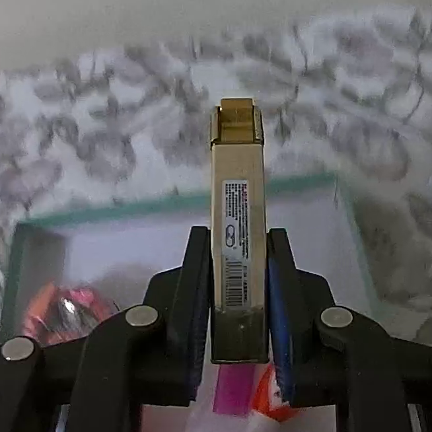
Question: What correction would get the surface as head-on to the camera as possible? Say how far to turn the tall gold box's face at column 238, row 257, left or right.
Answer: Turn it 2 degrees right

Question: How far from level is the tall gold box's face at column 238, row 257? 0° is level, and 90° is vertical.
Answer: 16 degrees

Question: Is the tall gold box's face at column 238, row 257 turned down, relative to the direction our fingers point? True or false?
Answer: False

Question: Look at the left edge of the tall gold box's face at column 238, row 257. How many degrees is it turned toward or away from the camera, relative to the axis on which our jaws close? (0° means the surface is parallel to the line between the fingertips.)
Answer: 3 degrees away

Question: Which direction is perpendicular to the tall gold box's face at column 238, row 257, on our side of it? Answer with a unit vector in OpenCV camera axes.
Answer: (-0.09, -0.20, -0.98)

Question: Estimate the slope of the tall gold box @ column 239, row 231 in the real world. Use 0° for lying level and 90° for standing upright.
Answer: 13 degrees

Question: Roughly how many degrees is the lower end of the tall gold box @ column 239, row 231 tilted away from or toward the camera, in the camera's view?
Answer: 12 degrees toward

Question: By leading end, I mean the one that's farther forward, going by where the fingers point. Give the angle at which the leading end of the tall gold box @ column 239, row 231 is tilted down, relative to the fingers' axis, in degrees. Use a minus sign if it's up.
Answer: -50

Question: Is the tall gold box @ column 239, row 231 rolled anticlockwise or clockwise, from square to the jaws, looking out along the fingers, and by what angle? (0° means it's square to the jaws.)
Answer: 2 degrees clockwise

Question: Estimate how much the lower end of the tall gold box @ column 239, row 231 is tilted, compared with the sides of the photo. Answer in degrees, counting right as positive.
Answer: -1

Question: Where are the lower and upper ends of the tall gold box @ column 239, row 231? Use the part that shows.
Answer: column 236, row 365 and column 242, row 97

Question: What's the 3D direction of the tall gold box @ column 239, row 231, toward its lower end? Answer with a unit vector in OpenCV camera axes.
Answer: (-0.04, 0.97, -0.22)

